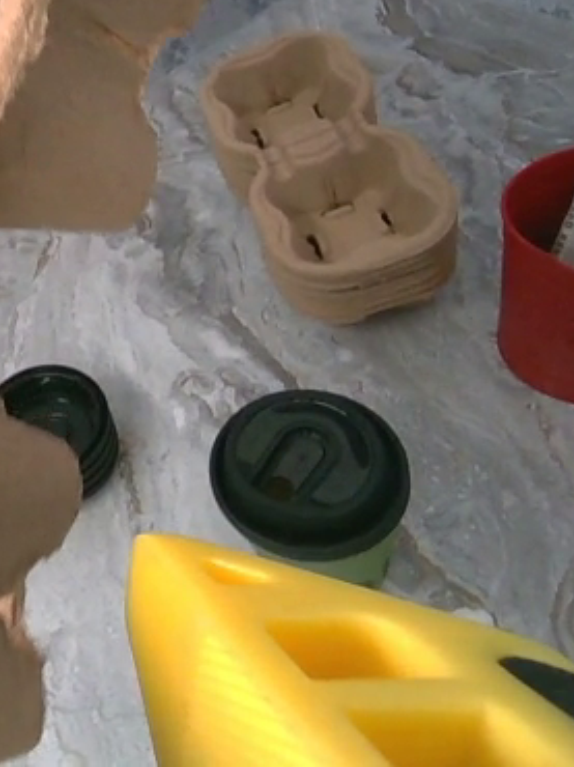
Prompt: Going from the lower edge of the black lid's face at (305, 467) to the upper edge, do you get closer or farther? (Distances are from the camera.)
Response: farther

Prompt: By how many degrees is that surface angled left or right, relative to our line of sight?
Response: 4° left

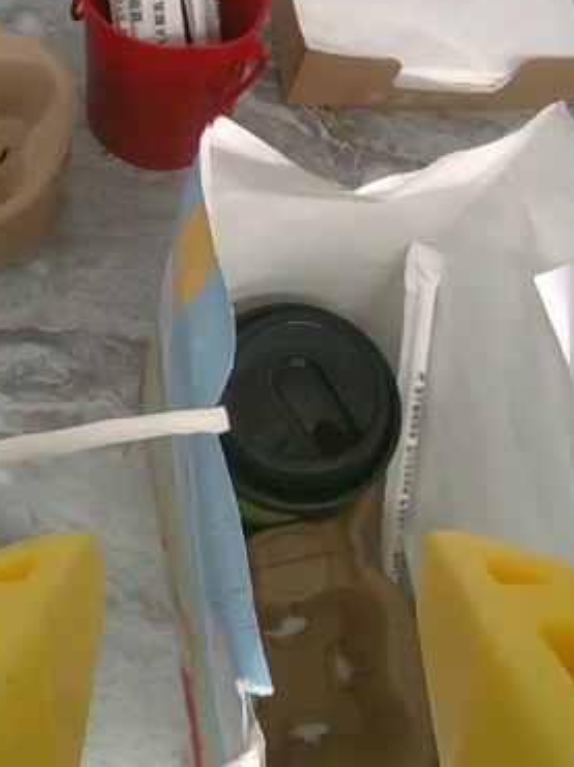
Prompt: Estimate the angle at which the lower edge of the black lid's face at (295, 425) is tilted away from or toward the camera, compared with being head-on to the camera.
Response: 15° toward the camera

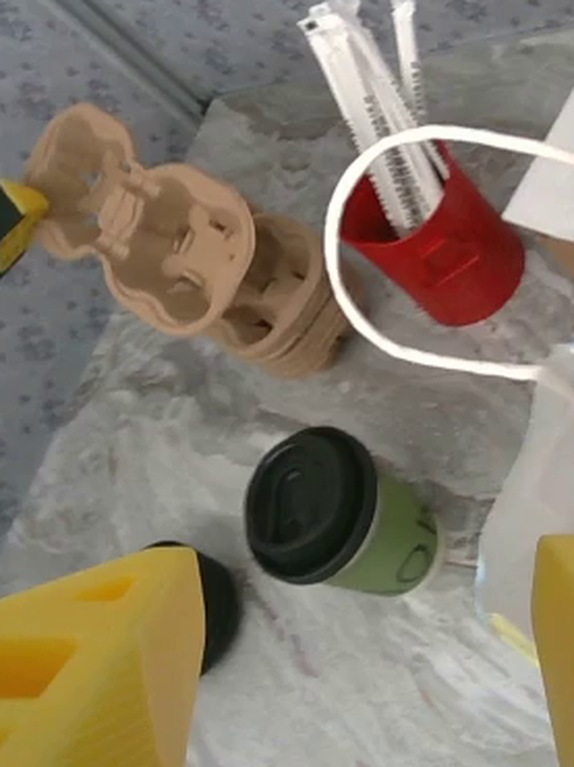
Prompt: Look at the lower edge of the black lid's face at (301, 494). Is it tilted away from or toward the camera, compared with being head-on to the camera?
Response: toward the camera

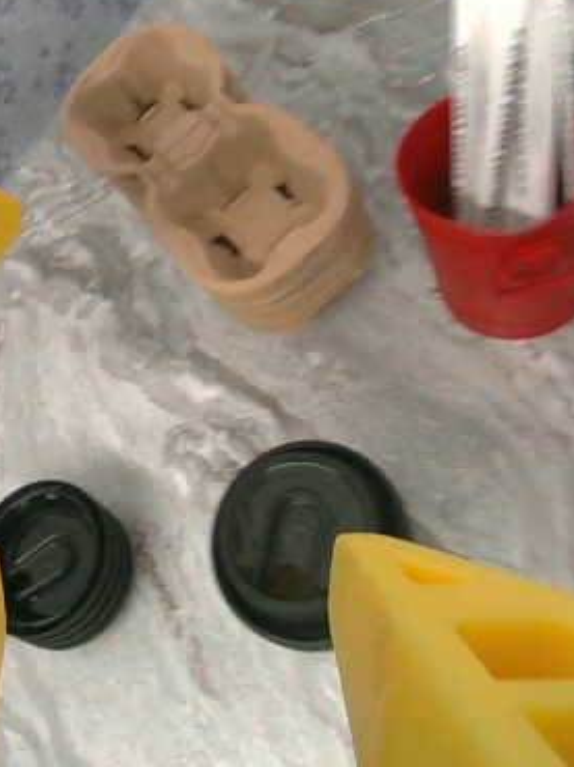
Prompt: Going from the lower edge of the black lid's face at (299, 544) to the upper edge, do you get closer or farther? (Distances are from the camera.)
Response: farther

